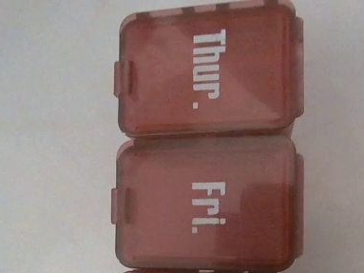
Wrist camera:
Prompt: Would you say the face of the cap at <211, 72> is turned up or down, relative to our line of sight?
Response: Up

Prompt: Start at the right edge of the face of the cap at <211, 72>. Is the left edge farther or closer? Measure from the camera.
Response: Farther

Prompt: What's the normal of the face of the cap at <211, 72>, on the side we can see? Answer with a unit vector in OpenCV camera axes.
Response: (-0.28, -0.24, -0.93)

